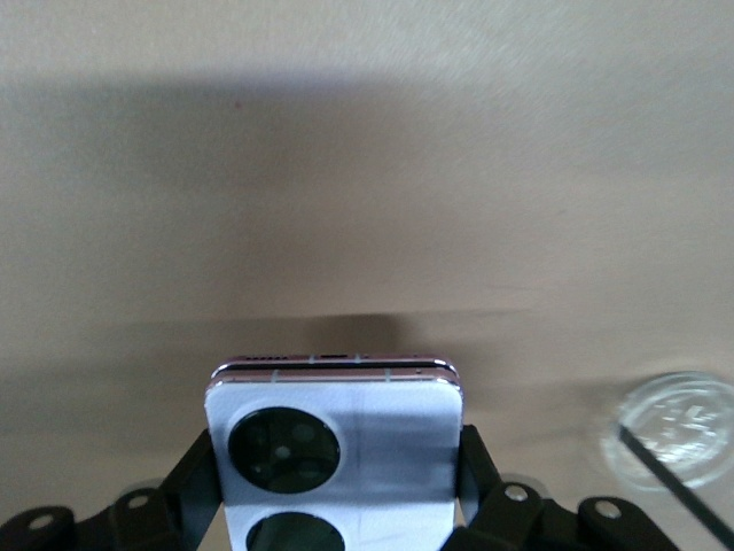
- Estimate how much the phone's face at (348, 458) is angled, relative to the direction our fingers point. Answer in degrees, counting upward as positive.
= -11
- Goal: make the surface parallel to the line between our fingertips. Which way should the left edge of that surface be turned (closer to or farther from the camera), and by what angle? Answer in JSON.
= {"turn": "none", "degrees": 0}
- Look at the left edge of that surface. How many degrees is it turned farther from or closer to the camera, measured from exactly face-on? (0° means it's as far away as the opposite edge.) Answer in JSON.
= {"direction": "farther", "degrees": 2}
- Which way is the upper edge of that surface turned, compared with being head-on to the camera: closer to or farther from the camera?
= Closer.
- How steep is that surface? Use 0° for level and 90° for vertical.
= 5 degrees.
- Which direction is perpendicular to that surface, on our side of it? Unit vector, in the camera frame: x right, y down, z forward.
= x=0.01, y=0.30, z=-0.95
